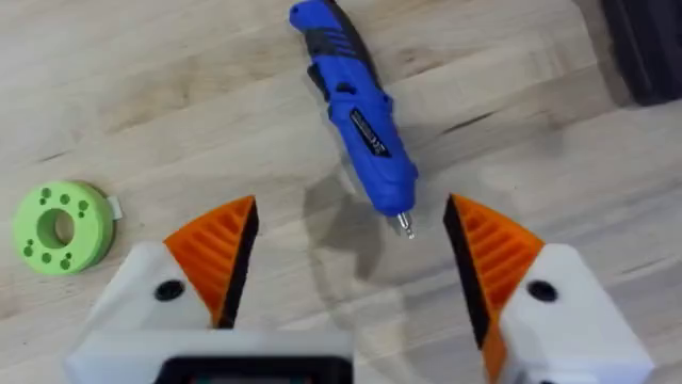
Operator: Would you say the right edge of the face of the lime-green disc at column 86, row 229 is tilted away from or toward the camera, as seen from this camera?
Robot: toward
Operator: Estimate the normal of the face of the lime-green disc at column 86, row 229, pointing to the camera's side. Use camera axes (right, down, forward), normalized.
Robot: [-0.09, 0.00, -1.00]
